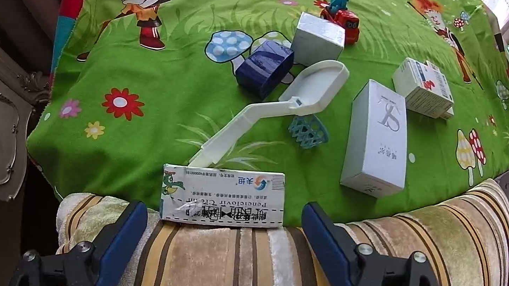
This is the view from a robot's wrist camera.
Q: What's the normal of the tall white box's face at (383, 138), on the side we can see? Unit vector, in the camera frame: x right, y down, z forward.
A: x=0.07, y=-0.35, z=-0.93
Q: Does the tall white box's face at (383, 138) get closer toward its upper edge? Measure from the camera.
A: Nope.
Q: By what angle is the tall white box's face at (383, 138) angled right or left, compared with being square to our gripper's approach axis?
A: 5 degrees left.
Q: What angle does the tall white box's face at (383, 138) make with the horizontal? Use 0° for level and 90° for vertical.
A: 1 degree.
